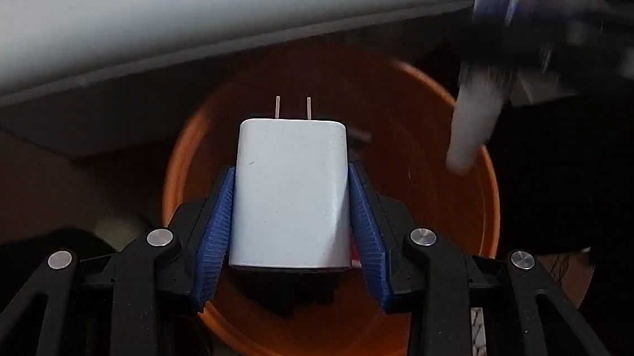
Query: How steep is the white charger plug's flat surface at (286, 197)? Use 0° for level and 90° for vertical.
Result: 16 degrees
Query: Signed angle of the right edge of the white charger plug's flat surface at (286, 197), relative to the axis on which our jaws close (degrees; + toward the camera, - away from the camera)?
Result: -2
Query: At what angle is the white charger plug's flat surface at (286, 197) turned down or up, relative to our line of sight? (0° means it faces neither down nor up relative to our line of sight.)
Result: Up by 20 degrees
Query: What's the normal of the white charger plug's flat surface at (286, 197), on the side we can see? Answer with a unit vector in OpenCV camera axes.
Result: (0.11, -0.39, -0.92)
